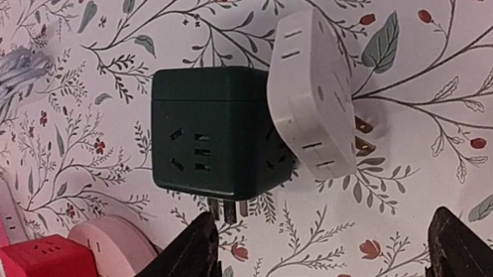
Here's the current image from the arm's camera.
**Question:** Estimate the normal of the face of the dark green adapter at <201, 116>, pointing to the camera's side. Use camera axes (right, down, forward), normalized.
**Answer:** (-0.46, 0.10, -0.88)

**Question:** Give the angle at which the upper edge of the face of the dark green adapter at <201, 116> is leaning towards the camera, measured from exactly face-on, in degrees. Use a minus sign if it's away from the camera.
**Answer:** 2

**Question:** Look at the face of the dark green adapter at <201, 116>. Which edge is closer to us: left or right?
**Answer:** Right

